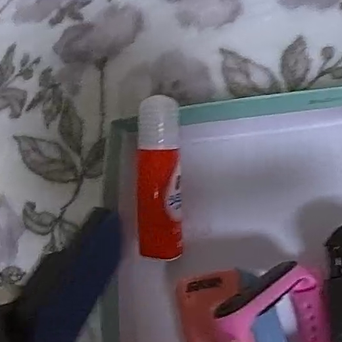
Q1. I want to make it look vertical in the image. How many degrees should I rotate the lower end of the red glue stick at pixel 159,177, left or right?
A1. 0 deg

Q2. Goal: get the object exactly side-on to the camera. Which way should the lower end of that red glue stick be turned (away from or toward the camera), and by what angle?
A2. Turn it toward the camera by 3 deg

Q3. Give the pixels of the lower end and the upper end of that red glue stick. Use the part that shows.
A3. 161,259 and 161,95

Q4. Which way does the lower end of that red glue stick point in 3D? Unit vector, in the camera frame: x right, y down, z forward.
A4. (-0.01, 1.00, 0.04)

